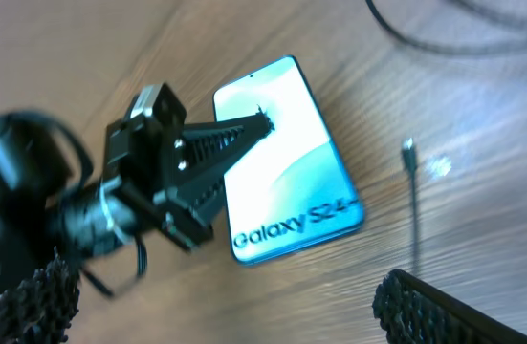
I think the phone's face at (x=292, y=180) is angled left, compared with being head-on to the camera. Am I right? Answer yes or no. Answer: yes
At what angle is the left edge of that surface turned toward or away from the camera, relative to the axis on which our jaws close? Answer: away by 24 degrees
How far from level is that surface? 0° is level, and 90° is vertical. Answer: 29 degrees
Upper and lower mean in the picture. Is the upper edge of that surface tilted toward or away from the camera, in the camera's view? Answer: away
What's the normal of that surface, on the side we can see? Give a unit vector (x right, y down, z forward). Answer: (-0.33, -0.45, -0.83)
